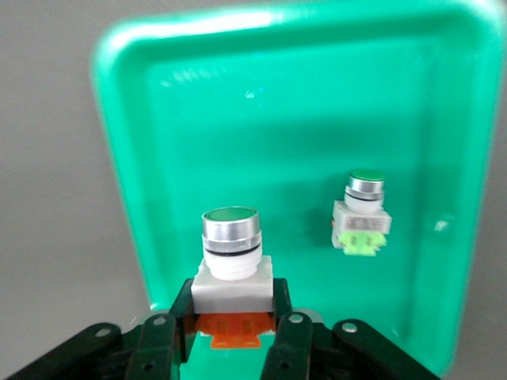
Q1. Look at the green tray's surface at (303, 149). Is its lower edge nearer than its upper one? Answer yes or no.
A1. no

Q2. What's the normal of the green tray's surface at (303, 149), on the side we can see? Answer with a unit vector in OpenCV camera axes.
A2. (-0.04, 0.34, -0.94)

